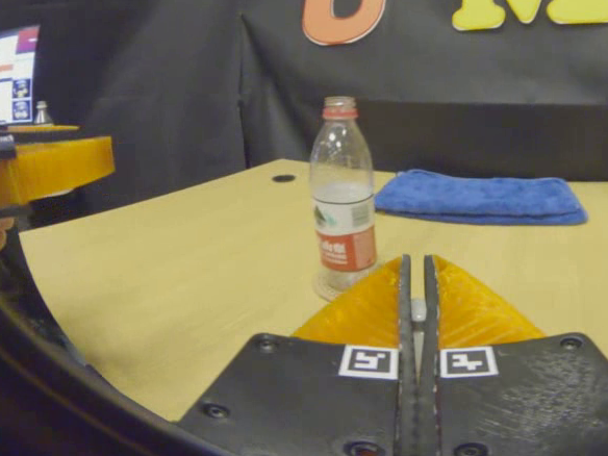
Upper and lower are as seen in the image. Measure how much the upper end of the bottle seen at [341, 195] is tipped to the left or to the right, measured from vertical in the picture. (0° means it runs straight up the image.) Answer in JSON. {"direction": "left", "degrees": 4}
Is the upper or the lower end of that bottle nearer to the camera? the upper end
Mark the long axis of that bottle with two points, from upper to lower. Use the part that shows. [338, 97] and [351, 292]
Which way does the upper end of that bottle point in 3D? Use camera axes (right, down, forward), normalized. [-0.07, -0.94, -0.33]
